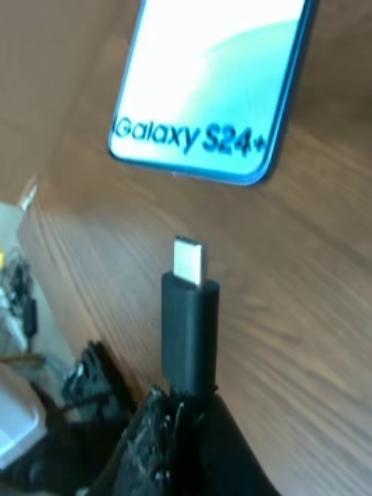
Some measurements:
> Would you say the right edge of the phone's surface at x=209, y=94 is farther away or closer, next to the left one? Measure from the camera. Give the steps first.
Normal (right, down, forward): x=-0.54, y=-0.11, z=-0.84
Result: closer
